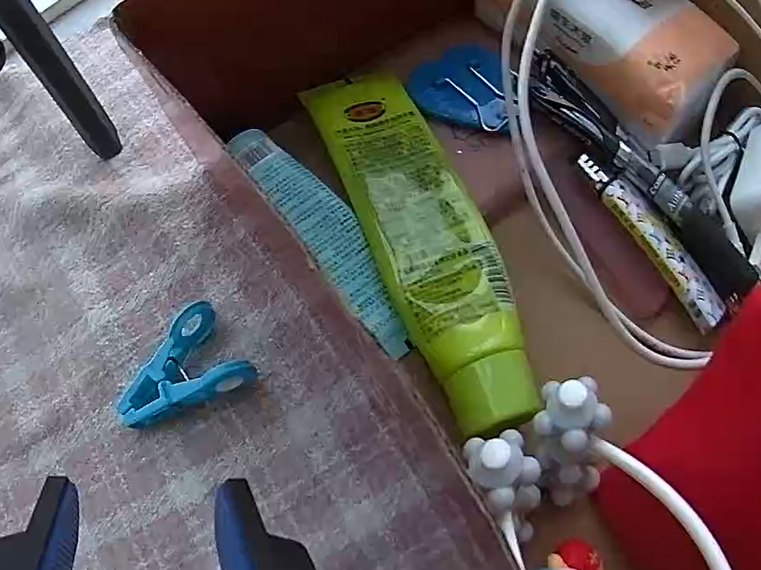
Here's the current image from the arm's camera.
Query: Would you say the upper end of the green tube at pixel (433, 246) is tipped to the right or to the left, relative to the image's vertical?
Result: left
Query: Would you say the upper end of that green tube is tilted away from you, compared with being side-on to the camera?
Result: yes
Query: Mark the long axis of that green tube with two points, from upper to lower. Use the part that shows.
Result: (338, 72) and (503, 431)
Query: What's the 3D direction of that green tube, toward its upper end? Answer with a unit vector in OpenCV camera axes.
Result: [-0.31, -0.82, 0.49]
